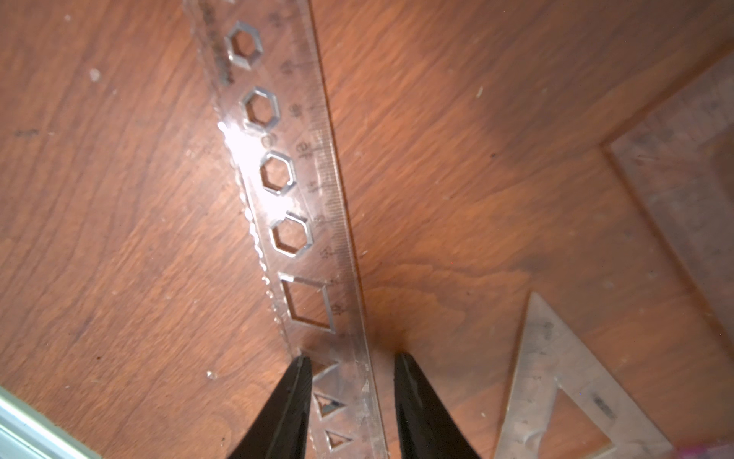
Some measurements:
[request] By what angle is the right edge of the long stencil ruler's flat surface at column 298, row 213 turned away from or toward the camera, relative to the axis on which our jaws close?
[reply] 3° toward the camera
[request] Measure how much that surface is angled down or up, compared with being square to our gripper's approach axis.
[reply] 8° up
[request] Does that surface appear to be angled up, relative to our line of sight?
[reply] no
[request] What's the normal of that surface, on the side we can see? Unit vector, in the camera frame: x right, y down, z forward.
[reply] [-0.03, 0.33, -0.94]
